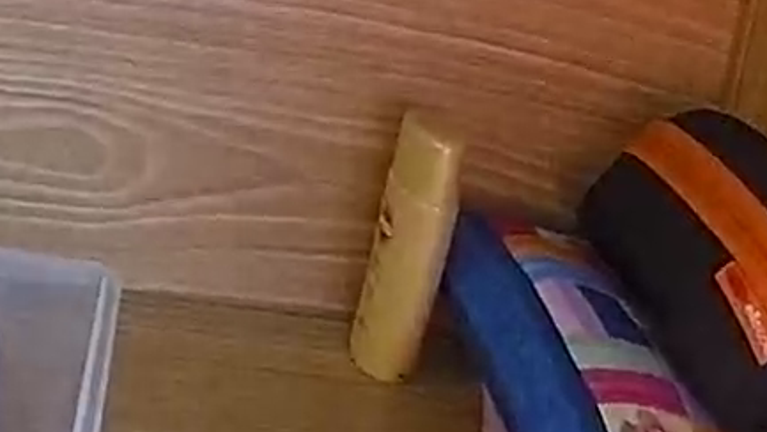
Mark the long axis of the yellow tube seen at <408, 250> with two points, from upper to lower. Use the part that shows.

<436, 119> and <375, 381>

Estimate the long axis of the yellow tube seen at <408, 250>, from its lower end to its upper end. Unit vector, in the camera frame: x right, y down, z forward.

x=0.22, y=-0.92, z=-0.34

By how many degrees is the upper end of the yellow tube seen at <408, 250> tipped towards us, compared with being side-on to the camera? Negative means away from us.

21

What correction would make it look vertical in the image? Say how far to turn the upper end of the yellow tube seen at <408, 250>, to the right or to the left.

turn it 13 deg left

